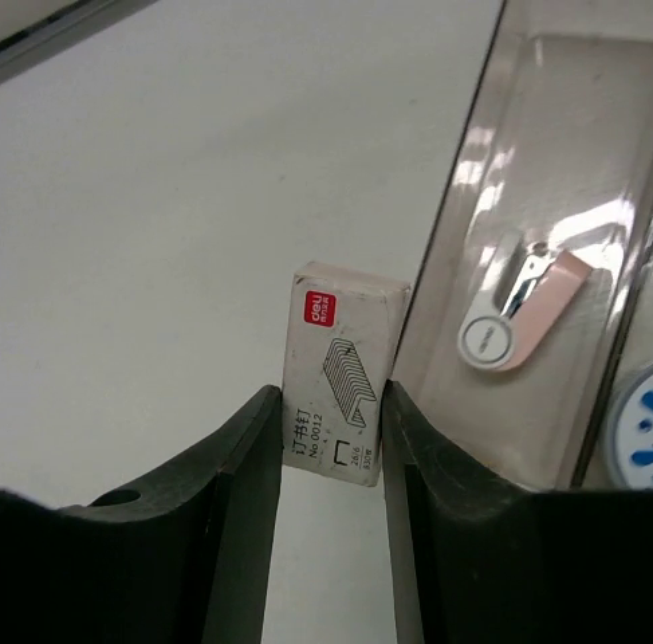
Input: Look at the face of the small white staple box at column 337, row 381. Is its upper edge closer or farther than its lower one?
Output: closer
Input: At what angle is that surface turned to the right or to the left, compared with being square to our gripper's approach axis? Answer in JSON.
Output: {"direction": "left", "degrees": 20}
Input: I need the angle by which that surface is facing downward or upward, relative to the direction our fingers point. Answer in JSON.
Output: {"direction": "up", "degrees": 36}
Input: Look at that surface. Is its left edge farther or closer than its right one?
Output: farther
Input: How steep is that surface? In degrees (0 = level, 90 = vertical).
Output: 22 degrees
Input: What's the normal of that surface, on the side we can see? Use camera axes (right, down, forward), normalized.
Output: (-0.32, 0.22, -0.92)
